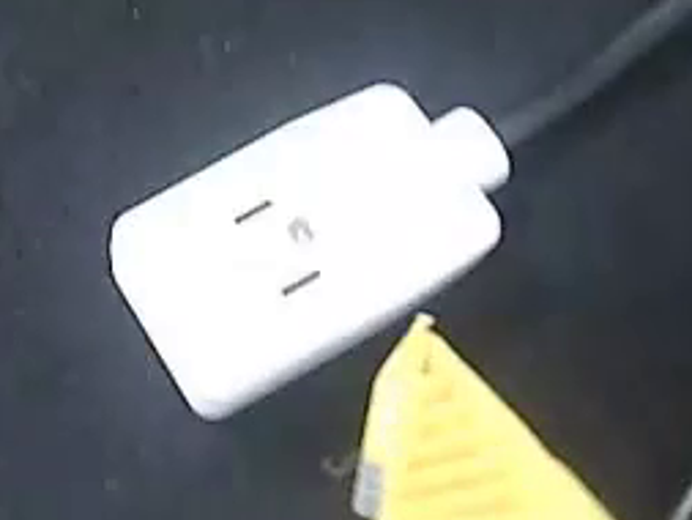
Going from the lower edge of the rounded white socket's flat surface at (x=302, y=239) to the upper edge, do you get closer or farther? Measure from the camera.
farther

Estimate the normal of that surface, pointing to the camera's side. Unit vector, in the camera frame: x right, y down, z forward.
x=0.05, y=-0.27, z=-0.96

